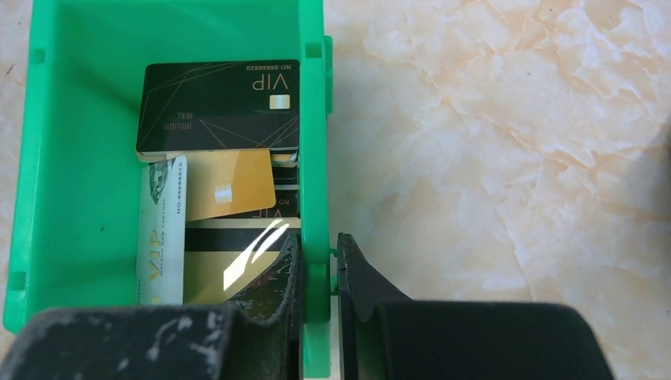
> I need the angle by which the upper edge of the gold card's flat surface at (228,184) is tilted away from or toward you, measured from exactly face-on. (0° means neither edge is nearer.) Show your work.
Normal (right, down, forward): (-0.01, -0.10, -0.99)
Result: away by 7 deg
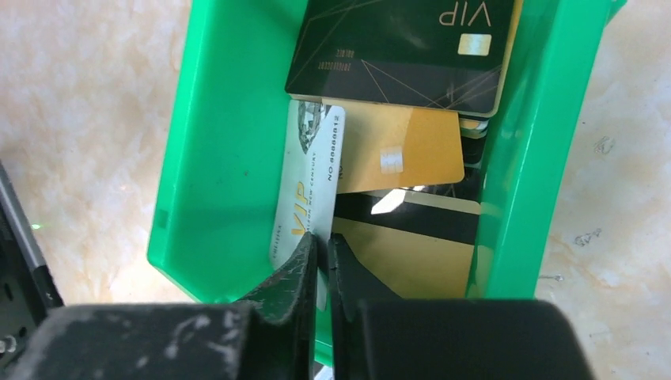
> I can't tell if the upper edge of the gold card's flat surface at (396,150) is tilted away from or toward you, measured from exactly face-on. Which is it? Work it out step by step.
Normal (right, down, forward): (-0.32, -0.07, -0.95)
Result: away
